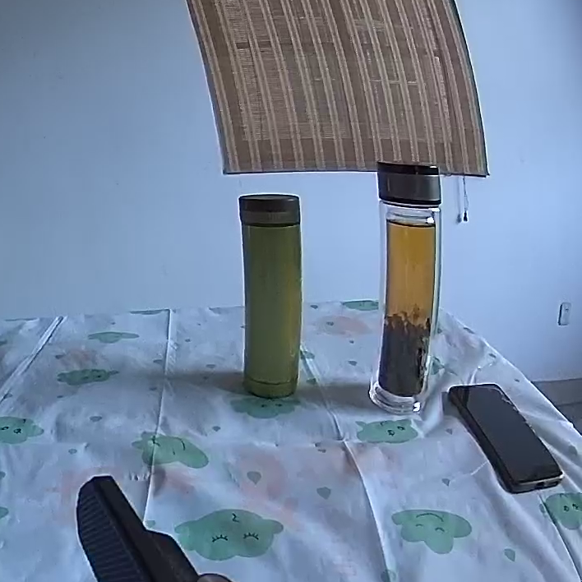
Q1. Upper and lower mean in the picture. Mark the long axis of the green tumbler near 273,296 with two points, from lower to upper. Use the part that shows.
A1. 268,397 and 270,194

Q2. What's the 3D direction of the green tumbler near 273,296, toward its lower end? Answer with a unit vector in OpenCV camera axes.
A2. [-0.03, 0.97, 0.25]

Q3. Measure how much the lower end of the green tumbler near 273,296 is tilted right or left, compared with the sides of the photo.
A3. 0°

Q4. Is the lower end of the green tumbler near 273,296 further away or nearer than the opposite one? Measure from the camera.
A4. Further away

